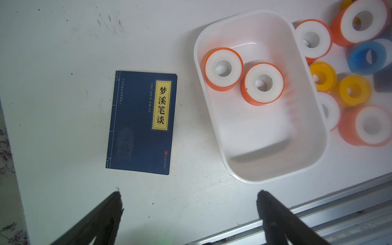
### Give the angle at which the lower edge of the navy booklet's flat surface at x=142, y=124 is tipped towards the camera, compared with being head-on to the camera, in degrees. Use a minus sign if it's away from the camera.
4

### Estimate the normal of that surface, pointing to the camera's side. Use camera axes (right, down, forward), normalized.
x=-0.05, y=-0.07, z=-1.00

